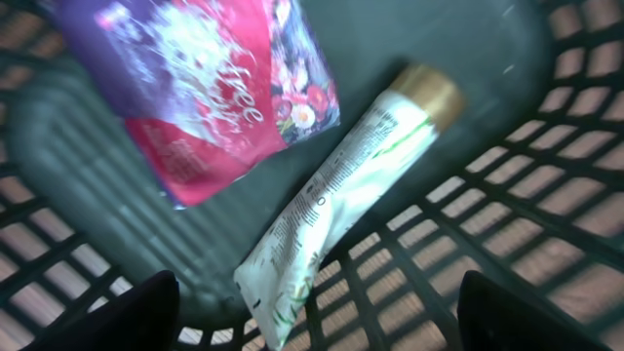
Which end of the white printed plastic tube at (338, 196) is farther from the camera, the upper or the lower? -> Lower.
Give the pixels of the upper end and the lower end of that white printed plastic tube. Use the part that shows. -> (441, 74) and (236, 318)
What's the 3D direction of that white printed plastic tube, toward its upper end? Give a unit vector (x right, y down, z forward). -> (0.62, -0.77, -0.17)
